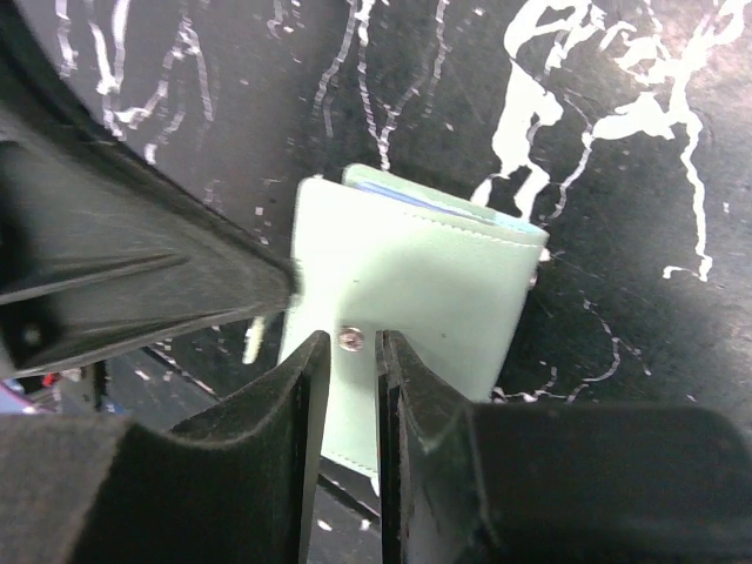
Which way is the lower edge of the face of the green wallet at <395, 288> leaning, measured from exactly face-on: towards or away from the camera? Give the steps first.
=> Normal (right, down, forward): [-0.33, 0.28, -0.90]
Result: Away
